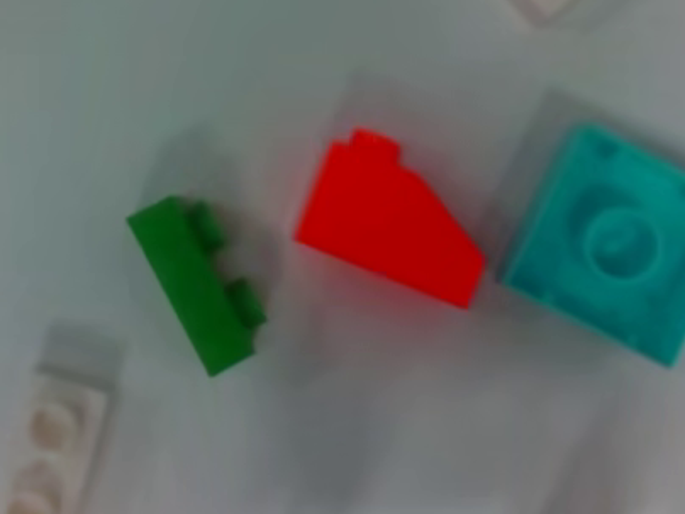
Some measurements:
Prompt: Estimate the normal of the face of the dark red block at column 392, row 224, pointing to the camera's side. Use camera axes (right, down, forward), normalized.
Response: x=0.05, y=0.09, z=-0.99

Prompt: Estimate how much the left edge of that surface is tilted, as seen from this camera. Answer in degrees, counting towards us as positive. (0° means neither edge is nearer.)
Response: 6

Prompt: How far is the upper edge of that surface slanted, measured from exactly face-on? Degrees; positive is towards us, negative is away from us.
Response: 3

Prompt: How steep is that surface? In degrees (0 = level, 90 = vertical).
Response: 3°

